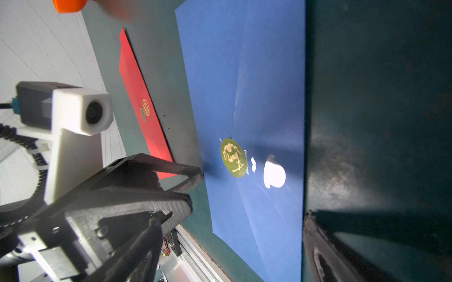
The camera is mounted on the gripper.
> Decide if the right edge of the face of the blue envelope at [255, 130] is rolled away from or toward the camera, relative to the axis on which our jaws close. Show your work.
Normal (right, down, forward): [-0.73, 0.28, -0.63]
Line between the fingertips: [1.00, 0.01, -0.03]
Result: toward
